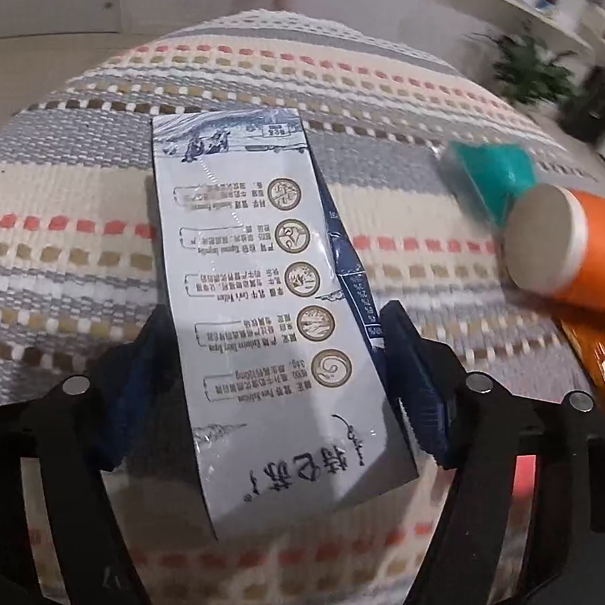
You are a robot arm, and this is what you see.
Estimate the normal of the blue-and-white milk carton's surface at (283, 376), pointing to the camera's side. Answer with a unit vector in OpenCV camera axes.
(0.21, -0.34, -0.92)
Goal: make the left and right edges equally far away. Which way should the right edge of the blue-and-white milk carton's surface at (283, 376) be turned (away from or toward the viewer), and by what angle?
Turn it toward the viewer by 10°.
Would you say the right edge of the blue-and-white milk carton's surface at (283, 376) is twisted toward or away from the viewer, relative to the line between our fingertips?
Away.
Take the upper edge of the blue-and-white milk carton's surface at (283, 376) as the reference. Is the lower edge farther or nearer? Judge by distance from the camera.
Nearer.
